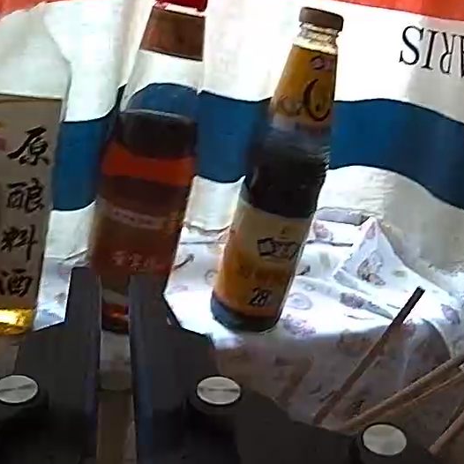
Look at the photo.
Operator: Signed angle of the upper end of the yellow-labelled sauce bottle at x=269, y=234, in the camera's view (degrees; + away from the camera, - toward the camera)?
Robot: -20
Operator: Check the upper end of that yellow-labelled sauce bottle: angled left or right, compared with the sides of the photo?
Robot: Right.
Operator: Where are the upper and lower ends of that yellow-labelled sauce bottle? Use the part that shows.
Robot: x=295, y=137 and x=239, y=330
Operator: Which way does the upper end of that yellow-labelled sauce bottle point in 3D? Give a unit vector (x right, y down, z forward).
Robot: x=0.24, y=-0.91, z=-0.34
